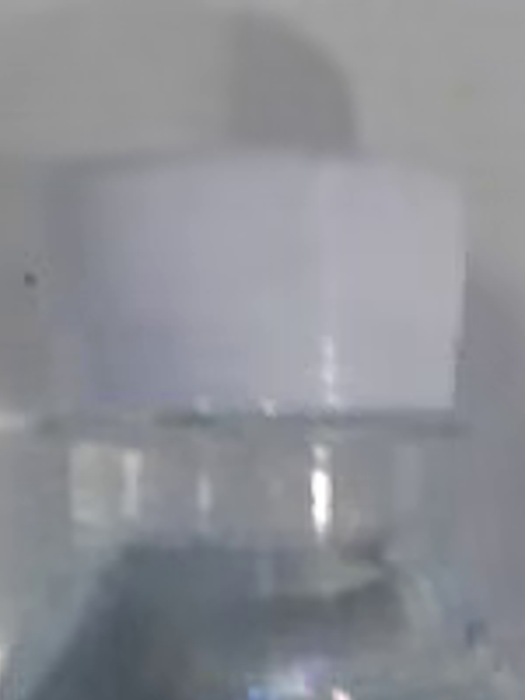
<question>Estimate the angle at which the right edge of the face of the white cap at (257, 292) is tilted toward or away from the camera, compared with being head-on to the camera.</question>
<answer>0°.</answer>
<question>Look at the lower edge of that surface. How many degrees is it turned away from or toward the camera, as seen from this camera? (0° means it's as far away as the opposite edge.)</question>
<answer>Toward by 2°.</answer>
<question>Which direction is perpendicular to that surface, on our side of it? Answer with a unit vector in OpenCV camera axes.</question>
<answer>(0.01, -0.01, -1.00)</answer>
